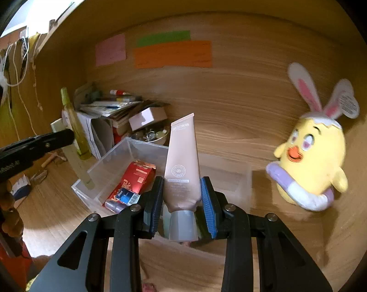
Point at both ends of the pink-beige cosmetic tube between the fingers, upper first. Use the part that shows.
<182, 113> and <181, 241>
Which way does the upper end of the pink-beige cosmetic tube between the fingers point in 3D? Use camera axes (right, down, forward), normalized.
(0.00, -0.72, 0.70)
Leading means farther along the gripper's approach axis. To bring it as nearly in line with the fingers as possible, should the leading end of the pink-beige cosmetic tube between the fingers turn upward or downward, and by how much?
Turn it down by 31°.
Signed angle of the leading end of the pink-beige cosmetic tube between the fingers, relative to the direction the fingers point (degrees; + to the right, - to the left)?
1
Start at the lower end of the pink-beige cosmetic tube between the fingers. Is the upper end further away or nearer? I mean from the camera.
Further away.
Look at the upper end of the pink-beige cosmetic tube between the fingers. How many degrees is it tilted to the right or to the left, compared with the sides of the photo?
Right by 1°.
